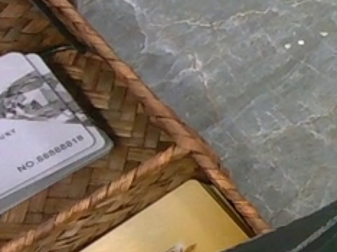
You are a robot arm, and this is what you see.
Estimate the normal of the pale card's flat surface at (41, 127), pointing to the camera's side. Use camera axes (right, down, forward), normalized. (-0.14, -0.25, -0.96)
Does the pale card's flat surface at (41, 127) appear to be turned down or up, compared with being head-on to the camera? up
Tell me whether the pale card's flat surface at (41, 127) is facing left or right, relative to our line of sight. left
